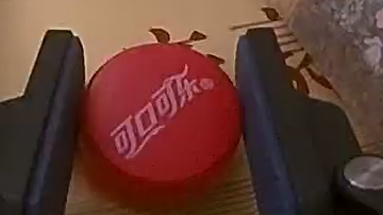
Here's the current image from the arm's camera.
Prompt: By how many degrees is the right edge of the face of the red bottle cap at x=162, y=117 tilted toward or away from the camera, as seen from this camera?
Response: 5° away

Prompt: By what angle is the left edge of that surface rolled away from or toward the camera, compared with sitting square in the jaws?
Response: 4° toward

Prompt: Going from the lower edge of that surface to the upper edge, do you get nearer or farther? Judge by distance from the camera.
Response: farther

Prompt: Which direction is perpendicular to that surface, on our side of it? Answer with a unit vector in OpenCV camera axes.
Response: [0.13, -0.23, -0.96]

